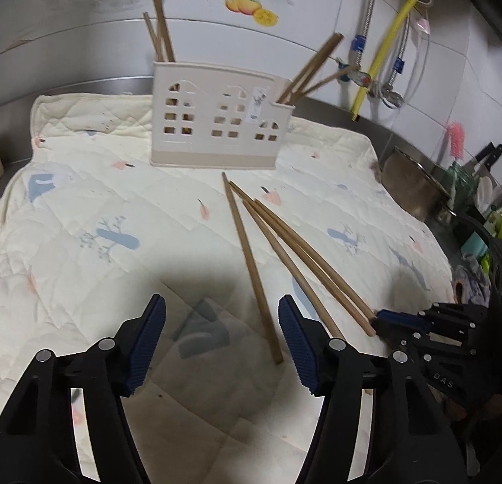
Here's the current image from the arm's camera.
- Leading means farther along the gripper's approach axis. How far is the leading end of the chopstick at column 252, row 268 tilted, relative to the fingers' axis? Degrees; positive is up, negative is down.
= 33
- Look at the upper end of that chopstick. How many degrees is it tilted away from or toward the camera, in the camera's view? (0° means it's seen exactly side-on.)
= 40 degrees away from the camera
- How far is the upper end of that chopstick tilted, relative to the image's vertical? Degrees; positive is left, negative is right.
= 16
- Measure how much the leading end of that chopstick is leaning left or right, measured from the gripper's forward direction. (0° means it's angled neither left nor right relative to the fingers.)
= 11 degrees left
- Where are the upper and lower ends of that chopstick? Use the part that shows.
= column 222, row 172 and column 279, row 363
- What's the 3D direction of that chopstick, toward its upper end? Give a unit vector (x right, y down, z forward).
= [-0.25, -0.74, 0.62]
